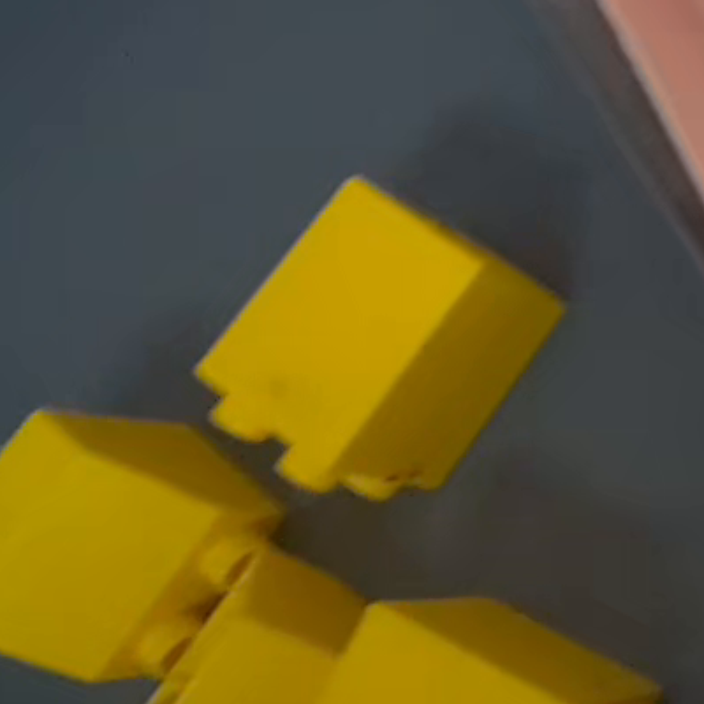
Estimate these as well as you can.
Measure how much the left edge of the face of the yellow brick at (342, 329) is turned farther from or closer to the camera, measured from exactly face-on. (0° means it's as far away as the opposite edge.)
36 deg farther.
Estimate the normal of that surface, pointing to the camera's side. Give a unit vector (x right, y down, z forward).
x=-0.57, y=-0.19, z=-0.80
